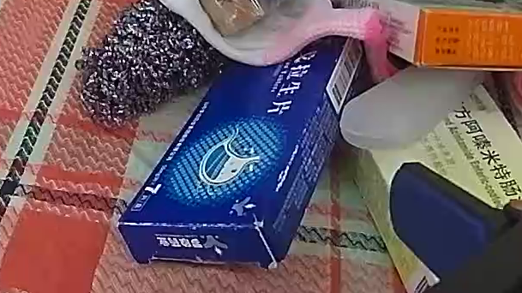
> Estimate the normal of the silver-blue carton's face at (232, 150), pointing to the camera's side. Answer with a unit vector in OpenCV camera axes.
(-0.35, -0.73, -0.59)
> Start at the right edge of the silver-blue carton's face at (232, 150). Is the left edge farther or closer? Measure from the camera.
Farther
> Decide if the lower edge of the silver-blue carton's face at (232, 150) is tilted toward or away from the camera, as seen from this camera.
Toward the camera
